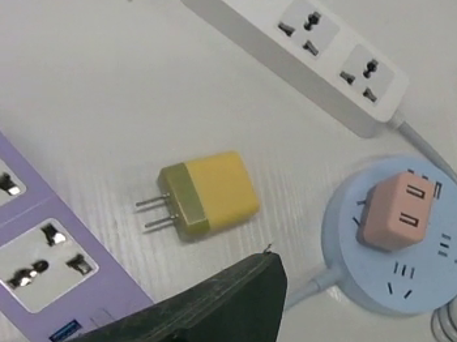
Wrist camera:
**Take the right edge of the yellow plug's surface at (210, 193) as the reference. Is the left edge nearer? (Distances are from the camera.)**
yes

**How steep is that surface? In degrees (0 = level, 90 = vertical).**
3 degrees

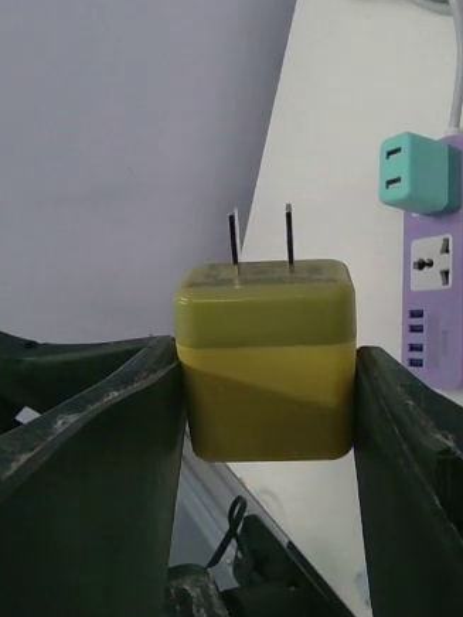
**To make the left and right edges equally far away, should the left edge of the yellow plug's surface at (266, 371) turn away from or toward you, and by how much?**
turn it 4 degrees toward me

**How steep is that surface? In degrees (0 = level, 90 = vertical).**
58 degrees

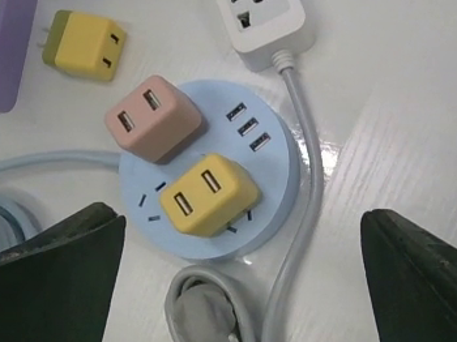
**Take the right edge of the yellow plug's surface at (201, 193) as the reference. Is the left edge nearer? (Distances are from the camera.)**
no

